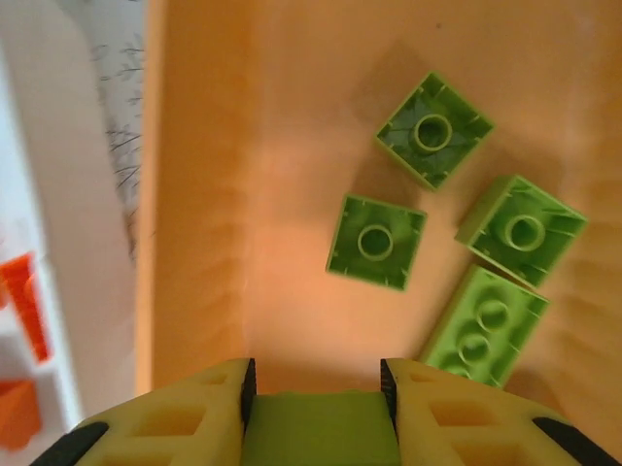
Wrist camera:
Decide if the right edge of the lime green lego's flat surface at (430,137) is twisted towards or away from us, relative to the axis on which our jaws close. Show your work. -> Normal (right, down, forward): x=-0.17, y=0.12, z=-0.98
Line between the fingertips: x=1.00, y=-0.02, z=-0.01
Result: Towards us
